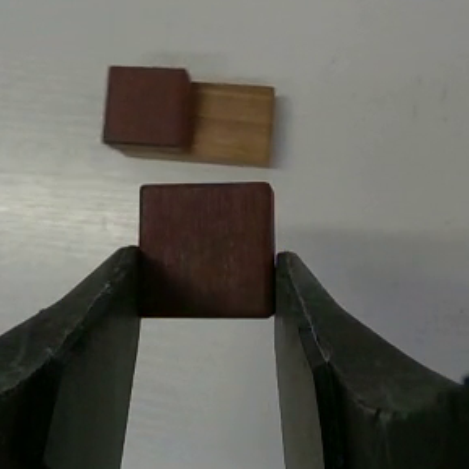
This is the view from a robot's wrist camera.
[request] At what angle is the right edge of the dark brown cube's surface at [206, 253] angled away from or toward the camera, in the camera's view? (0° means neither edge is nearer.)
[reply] 7° toward the camera
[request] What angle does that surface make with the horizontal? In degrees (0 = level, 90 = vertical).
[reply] 6°
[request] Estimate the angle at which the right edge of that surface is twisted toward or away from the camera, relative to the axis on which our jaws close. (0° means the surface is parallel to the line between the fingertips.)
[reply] 5° toward the camera
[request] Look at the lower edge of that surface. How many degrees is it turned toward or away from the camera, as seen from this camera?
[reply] 6° toward the camera
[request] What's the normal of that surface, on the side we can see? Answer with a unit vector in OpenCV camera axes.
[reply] x=-0.09, y=-0.13, z=-0.99
